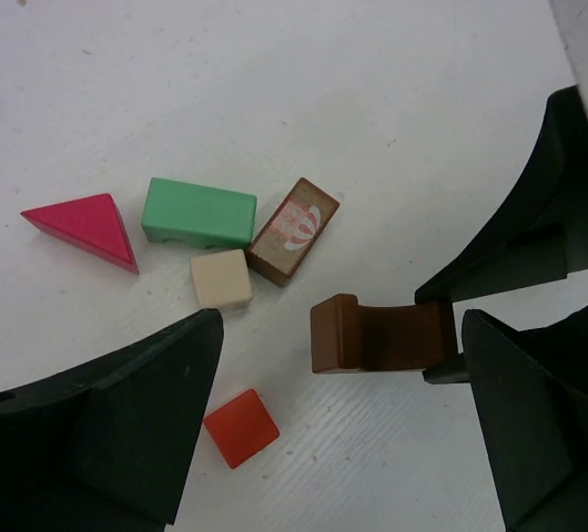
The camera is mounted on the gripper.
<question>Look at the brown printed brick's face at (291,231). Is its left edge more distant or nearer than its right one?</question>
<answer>nearer</answer>
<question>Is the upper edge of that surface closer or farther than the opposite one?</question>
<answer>farther</answer>
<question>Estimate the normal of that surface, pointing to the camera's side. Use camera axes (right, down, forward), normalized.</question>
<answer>(0.26, -0.15, -0.95)</answer>
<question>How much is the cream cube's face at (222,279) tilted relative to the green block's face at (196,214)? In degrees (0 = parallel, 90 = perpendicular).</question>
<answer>6 degrees</answer>
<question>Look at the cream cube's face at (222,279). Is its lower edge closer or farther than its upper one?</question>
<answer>closer</answer>
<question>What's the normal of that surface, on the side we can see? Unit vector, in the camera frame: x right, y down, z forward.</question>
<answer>(0.19, -0.19, -0.96)</answer>
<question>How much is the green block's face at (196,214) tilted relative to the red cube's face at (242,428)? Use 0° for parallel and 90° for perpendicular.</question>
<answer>2 degrees</answer>
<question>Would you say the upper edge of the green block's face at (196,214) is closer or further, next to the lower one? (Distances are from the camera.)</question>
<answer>further</answer>
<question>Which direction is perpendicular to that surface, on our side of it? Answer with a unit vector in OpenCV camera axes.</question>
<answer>(0.26, -0.26, -0.93)</answer>
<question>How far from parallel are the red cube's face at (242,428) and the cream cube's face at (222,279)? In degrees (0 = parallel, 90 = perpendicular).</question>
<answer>4 degrees</answer>
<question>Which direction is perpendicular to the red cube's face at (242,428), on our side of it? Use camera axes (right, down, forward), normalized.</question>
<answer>(0.25, -0.22, -0.94)</answer>
